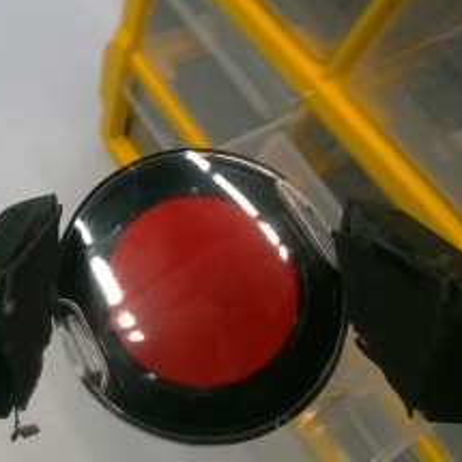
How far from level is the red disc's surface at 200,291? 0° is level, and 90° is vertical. 12 degrees.
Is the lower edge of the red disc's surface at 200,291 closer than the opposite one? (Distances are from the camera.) Yep.
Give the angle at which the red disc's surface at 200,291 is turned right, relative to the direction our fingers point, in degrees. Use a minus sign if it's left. -1
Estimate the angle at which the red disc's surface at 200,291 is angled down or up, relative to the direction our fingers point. 40 degrees up.
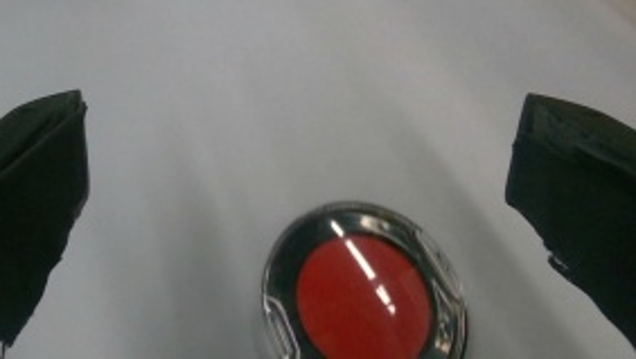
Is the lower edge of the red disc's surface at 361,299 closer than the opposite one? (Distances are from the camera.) Yep.
